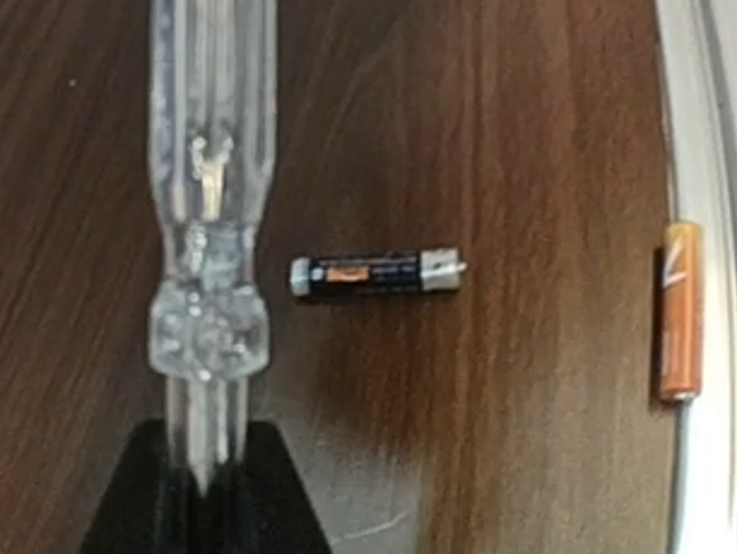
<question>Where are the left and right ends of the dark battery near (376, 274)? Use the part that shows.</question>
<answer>(290, 280) and (463, 267)</answer>
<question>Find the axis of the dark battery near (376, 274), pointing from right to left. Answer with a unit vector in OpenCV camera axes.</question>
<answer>x=-0.99, y=0.06, z=0.12</answer>
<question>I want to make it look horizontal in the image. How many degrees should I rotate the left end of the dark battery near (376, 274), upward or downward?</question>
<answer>turn it up by 4°</answer>
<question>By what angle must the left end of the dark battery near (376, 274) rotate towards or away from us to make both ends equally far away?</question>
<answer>turn it towards us by 6°</answer>
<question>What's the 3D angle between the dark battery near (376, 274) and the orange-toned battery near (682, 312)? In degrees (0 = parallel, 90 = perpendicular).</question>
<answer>78°</answer>
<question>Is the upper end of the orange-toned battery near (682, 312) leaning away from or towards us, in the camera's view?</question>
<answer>away</answer>
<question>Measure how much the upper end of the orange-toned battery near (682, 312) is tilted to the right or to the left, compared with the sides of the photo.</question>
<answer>right by 2°</answer>
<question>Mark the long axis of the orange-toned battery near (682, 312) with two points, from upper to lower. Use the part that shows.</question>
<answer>(683, 223) and (677, 401)</answer>
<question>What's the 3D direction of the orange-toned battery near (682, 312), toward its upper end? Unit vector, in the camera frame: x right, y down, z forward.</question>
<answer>x=0.20, y=-0.90, z=0.39</answer>
